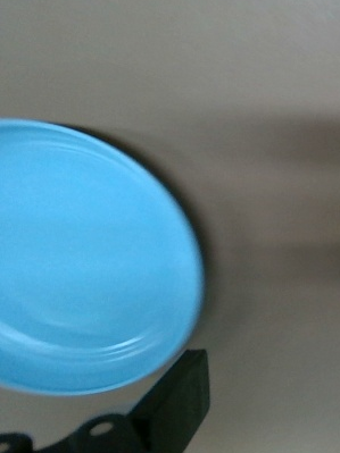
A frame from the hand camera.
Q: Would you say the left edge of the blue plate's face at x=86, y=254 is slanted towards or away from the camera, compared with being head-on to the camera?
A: away
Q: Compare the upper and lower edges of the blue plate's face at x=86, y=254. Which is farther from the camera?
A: lower
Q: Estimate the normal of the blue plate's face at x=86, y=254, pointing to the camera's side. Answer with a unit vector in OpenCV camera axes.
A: [-0.36, 0.34, -0.87]
